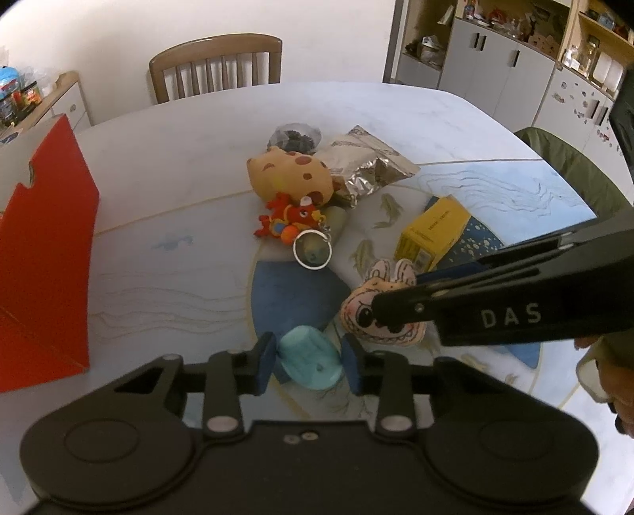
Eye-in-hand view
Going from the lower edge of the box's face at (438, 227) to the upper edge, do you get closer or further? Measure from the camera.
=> further
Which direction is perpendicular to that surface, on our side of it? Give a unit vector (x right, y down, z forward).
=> x=0.09, y=-0.62, z=-0.78
